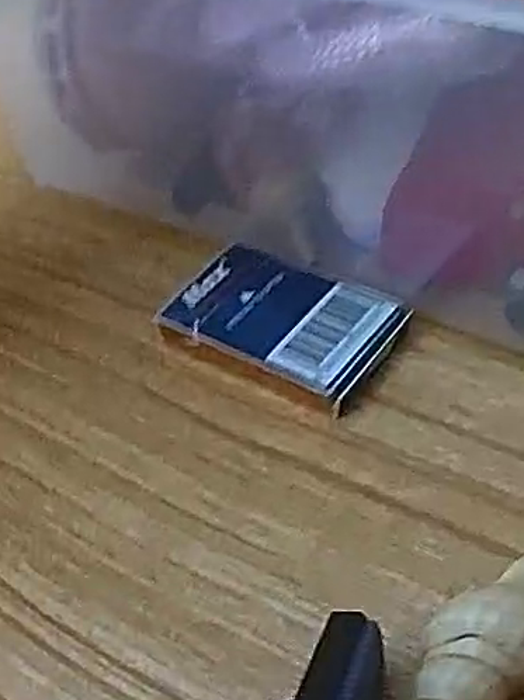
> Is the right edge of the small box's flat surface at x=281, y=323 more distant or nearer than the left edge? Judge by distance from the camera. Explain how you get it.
Normal (right, down, forward): x=-0.21, y=-0.69, z=-0.69
Result: nearer
